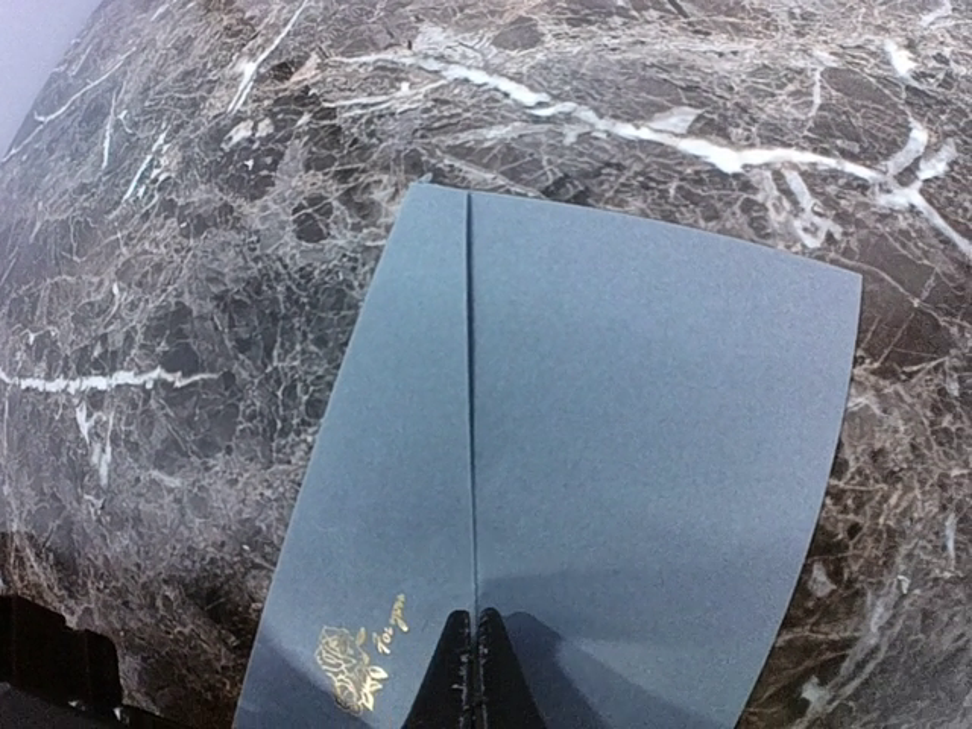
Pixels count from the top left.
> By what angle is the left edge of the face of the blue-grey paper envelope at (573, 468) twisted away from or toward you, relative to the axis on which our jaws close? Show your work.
Normal (right, down, forward): x=-0.35, y=-0.27, z=-0.90
Line between the fingertips: x=1.00, y=-0.01, z=0.02
Result: 21° away.
